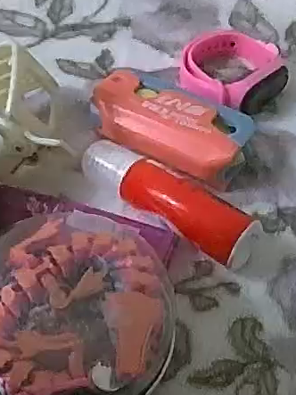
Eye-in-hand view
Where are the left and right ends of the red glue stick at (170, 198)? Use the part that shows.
(86, 150) and (253, 251)
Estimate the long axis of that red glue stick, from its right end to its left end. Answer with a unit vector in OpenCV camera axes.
x=-0.75, y=-0.46, z=0.48
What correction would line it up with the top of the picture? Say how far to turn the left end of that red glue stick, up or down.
Turn it 31° down.
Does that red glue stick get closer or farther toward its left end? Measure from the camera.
Farther.
